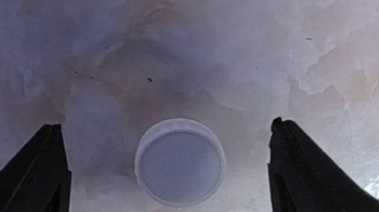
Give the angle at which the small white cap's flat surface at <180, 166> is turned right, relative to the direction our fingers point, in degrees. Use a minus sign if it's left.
0
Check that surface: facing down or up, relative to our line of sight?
down
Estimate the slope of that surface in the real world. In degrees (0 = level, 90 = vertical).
2 deg
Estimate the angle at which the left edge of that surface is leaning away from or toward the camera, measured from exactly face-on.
toward by 2 deg
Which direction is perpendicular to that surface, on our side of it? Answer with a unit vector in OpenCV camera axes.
[0.05, 0.17, -0.98]
